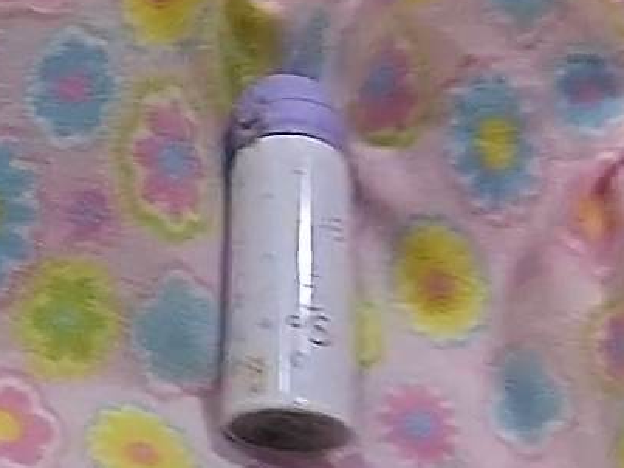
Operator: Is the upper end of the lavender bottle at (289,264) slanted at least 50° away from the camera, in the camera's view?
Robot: No.
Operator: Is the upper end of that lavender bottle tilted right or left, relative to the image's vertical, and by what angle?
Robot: 0°.
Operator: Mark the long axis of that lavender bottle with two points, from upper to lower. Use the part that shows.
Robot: (283,73) and (286,455)
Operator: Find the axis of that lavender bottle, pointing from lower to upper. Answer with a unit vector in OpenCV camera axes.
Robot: x=0.00, y=-0.85, z=0.52
